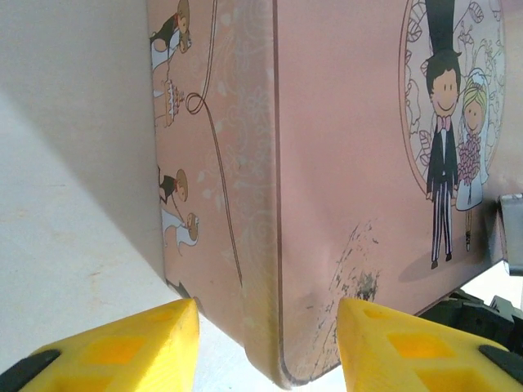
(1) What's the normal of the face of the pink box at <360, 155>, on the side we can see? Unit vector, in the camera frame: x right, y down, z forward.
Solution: (0.62, 0.07, -0.78)
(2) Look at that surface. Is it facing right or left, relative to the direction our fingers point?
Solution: right
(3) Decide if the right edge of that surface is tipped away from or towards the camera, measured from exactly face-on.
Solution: away
